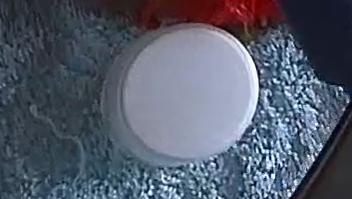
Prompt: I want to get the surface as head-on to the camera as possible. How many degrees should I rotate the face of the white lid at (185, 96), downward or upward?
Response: turn it down by 4°

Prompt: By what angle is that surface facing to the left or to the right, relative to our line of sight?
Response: right by 20°

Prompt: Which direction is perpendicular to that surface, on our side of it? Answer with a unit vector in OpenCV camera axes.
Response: (0.33, -0.06, -0.94)

